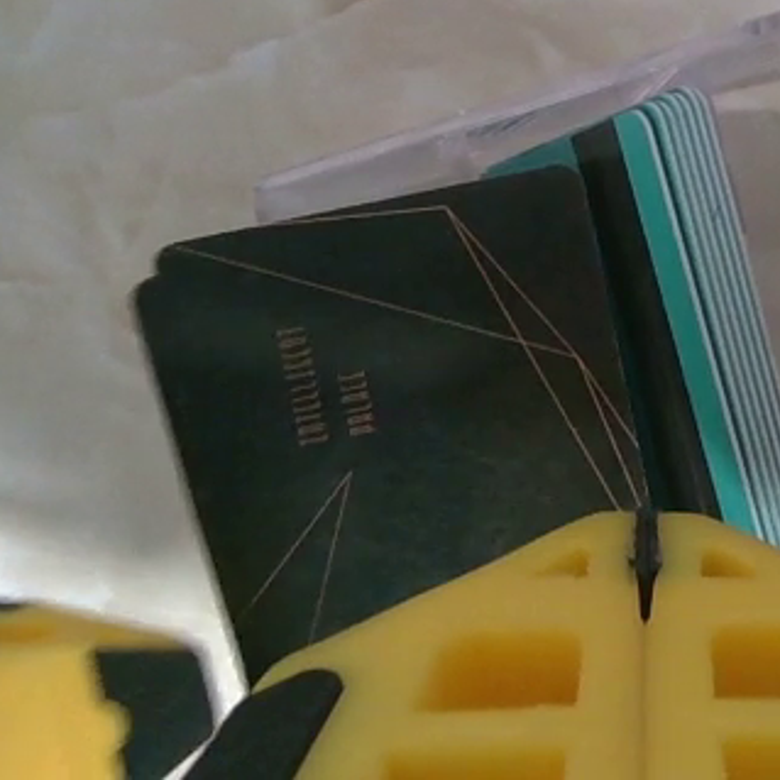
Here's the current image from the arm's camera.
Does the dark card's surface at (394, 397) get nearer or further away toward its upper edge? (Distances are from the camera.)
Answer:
nearer
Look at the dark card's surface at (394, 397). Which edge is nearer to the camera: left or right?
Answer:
the right edge
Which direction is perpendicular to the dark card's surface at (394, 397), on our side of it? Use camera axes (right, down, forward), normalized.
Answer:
(-0.33, 0.15, -0.93)
